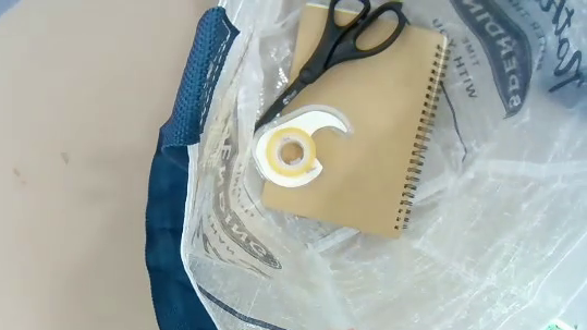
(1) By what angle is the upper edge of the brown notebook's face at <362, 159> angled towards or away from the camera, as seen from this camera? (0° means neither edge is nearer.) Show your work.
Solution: Normal (right, down, forward): (-0.10, 0.08, -0.99)
Result: 3° towards the camera
